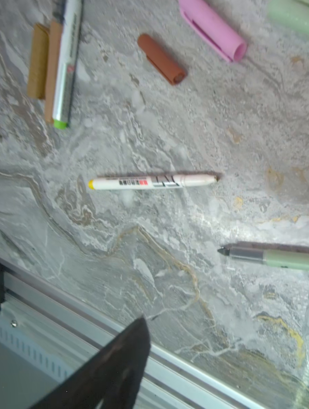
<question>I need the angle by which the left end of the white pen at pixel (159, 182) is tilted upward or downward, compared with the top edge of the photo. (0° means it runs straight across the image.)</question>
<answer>3° downward.</answer>
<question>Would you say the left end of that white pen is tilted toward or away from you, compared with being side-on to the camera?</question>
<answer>Away from me.</answer>
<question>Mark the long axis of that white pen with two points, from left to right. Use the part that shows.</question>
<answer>(88, 185) and (218, 179)</answer>
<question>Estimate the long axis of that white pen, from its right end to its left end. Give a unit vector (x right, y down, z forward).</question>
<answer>[-0.77, 0.01, 0.64]</answer>
